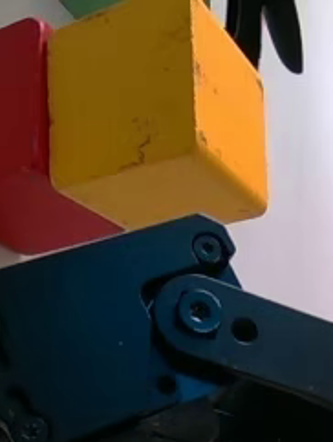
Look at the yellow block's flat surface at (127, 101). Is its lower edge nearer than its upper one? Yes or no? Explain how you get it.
Normal (right, down, forward): x=-0.46, y=-0.32, z=-0.83
Result: yes

